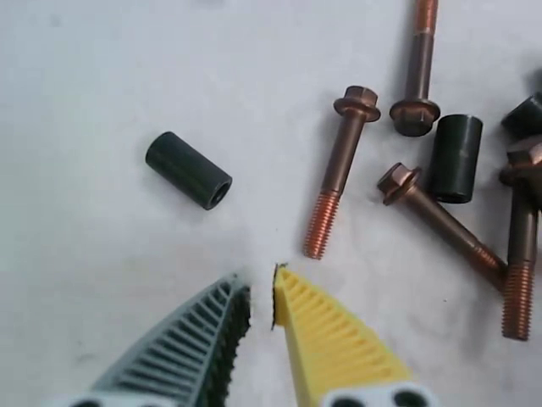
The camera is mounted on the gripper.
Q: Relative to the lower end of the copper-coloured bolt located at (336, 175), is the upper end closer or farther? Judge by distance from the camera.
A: Farther
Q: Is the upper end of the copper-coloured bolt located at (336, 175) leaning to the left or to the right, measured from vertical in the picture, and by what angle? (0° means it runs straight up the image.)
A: Right by 17 deg
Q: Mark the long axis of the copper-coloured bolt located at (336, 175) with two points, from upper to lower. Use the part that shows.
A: (363, 87) and (310, 258)
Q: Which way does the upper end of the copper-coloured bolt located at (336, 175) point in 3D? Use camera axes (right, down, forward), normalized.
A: x=0.31, y=-0.95, z=0.11
